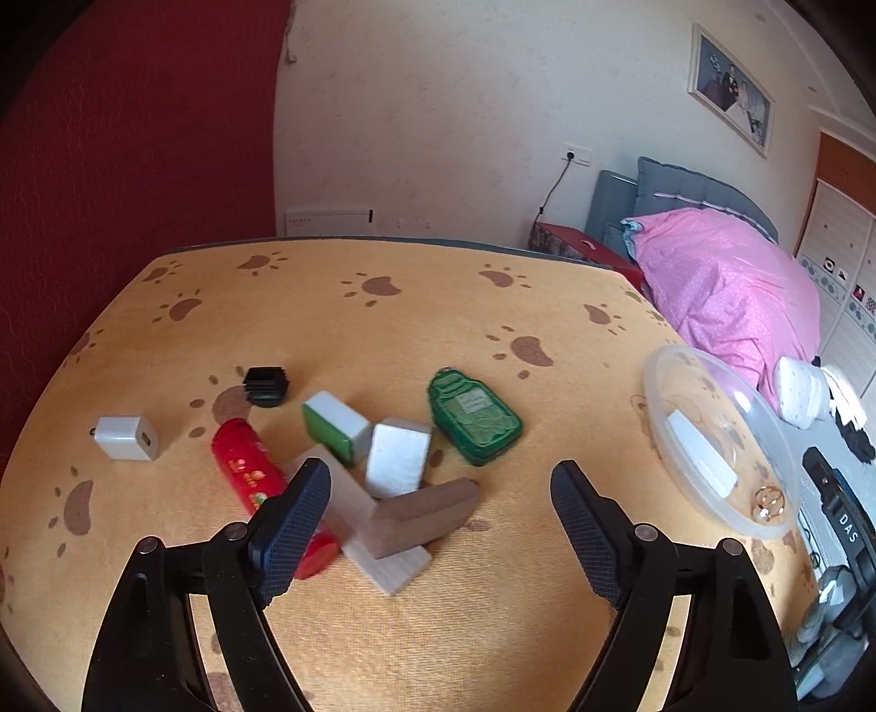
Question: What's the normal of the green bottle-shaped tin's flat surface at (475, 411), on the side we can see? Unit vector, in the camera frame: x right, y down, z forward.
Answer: [0.14, -0.73, -0.67]

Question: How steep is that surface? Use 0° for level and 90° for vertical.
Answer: 2°

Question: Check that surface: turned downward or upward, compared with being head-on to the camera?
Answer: upward

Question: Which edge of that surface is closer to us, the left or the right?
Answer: the left edge

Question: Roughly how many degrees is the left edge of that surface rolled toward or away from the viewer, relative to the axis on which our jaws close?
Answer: toward the viewer by 7°

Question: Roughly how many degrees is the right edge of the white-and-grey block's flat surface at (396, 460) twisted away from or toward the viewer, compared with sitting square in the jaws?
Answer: toward the viewer by 1°

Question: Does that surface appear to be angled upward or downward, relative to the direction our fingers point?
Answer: upward

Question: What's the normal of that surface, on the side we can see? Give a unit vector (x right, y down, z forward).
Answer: [-0.01, -0.10, -1.00]

